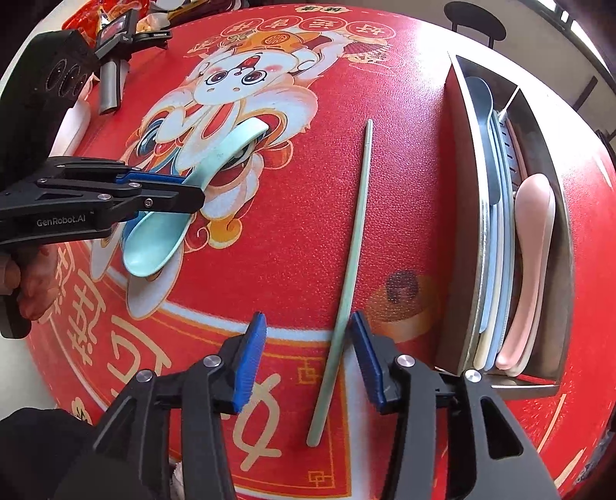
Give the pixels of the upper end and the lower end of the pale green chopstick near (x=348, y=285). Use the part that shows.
(x=370, y=119) and (x=310, y=446)
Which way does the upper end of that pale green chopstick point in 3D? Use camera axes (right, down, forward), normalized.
[0.20, -0.95, 0.23]
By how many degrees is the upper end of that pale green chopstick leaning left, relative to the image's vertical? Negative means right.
-10
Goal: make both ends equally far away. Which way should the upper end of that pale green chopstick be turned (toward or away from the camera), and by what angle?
Turn it 11 deg toward the camera
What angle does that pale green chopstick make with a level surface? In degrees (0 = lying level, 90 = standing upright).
1 deg
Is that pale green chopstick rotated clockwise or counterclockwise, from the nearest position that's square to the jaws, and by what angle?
13 deg clockwise
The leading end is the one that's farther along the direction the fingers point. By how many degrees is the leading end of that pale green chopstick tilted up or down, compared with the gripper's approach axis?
63 deg up
